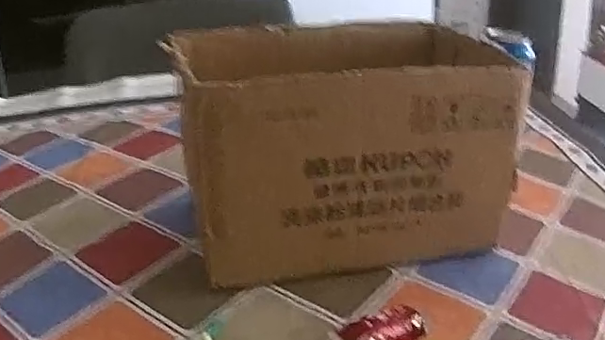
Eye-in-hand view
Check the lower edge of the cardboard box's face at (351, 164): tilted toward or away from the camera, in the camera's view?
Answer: away from the camera
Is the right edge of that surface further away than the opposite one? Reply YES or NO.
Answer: YES
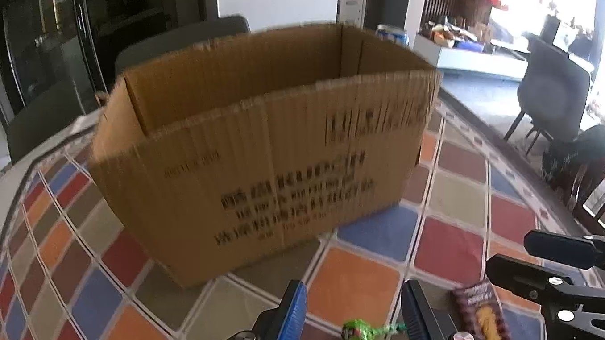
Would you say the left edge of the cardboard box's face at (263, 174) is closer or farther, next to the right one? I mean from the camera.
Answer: closer
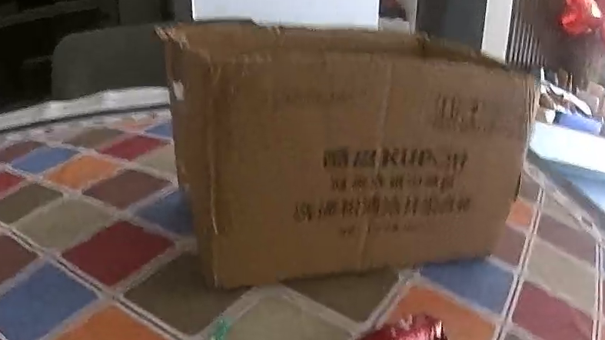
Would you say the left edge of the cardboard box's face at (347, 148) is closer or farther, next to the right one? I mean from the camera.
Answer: closer
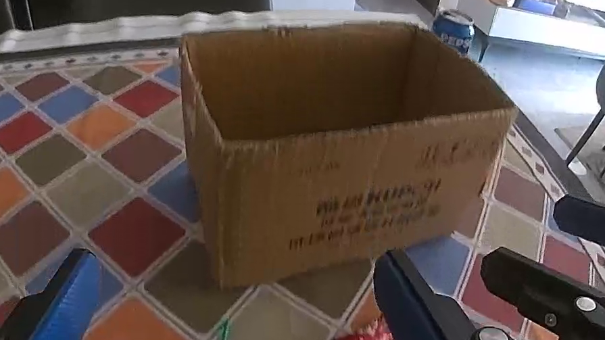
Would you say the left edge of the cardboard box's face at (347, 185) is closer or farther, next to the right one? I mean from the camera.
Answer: closer
